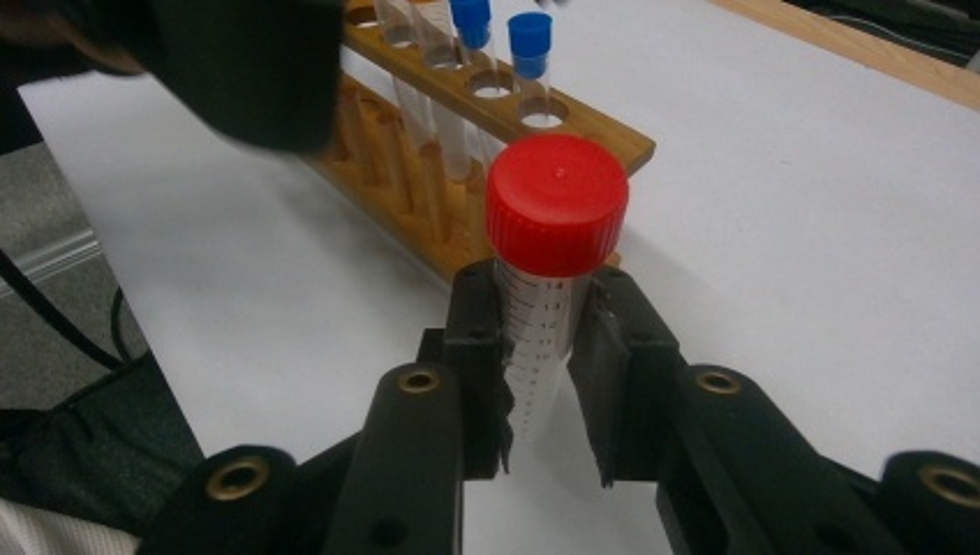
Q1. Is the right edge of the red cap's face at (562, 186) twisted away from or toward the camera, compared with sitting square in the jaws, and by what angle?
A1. toward by 2°

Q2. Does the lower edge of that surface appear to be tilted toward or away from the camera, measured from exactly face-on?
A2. toward

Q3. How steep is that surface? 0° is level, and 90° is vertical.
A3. 10°

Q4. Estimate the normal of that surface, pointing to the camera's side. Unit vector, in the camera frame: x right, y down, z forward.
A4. x=-0.02, y=-0.45, z=-0.89

